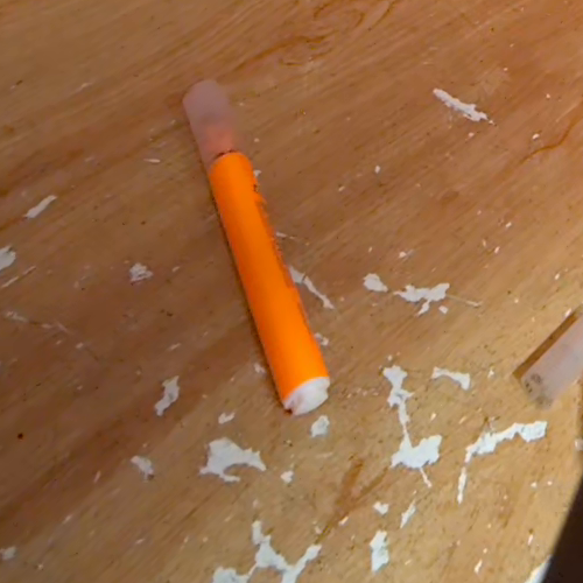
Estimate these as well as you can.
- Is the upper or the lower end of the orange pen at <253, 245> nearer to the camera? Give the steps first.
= Ends: upper <197, 82>; lower <310, 411>
Axis, lower to upper (right, down, forward): (-0.35, -0.84, 0.41)
Result: Lower.
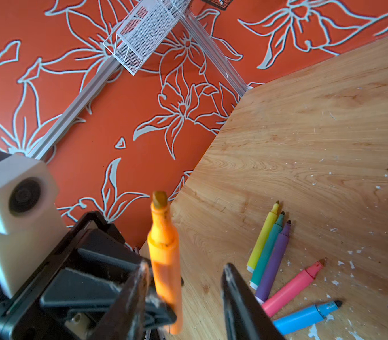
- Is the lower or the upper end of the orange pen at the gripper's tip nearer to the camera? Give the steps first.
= Ends: upper <156, 191>; lower <176, 334>
Axis, lower to upper (right, down, forward): (-0.03, -0.87, -0.49)
Result: Upper.
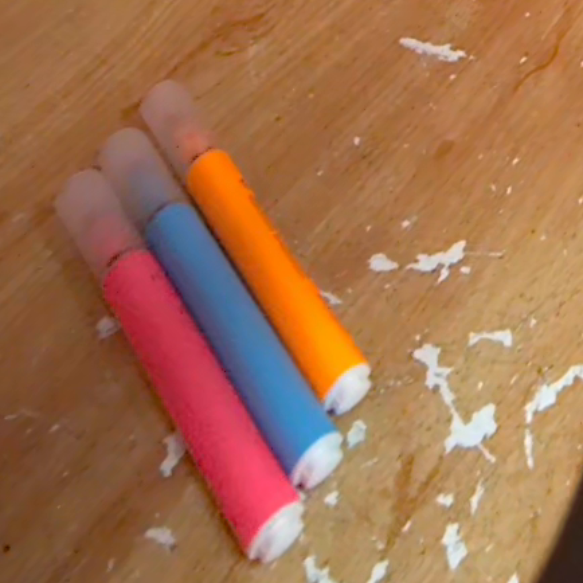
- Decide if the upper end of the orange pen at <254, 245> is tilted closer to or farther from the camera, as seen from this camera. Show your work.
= Ends: upper <152, 88>; lower <357, 404>
Axis, lower to upper (right, down, forward): (-0.54, -0.72, 0.43)
Result: Farther.
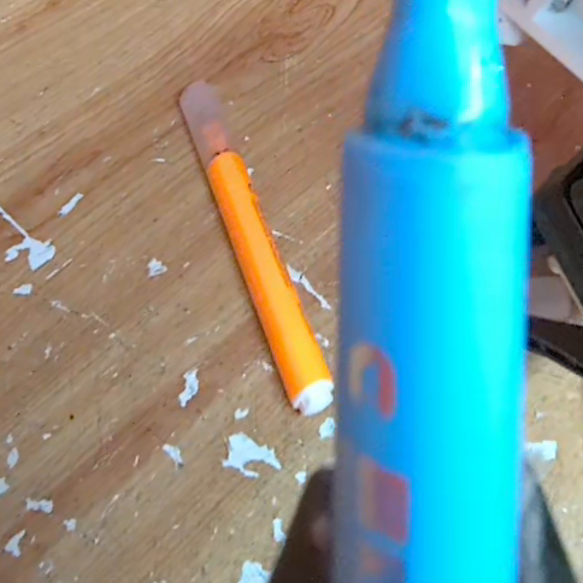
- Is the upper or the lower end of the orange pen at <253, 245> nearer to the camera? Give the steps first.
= Ends: upper <191, 85>; lower <318, 413>
Axis, lower to upper (right, down, forward): (-0.38, -0.84, 0.38)
Result: Lower.
